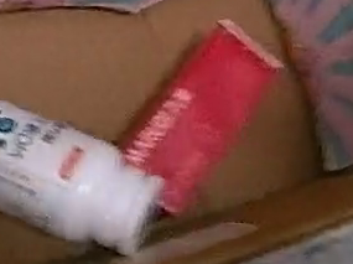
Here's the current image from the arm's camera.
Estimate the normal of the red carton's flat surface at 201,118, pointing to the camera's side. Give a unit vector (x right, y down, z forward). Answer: [0.34, -0.22, -0.91]
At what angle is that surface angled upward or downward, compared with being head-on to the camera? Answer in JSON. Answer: {"direction": "up", "degrees": 15}
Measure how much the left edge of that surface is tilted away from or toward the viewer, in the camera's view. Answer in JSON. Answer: {"direction": "toward", "degrees": 22}
